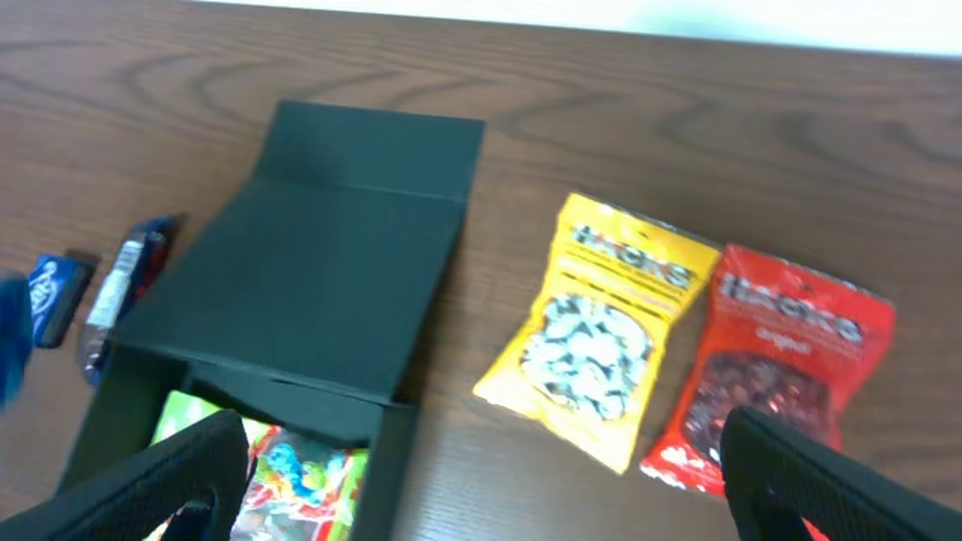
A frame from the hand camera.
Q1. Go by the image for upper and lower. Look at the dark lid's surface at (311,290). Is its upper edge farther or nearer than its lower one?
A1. Farther.

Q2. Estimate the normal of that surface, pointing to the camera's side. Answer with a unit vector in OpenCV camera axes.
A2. [-0.02, -0.68, -0.73]

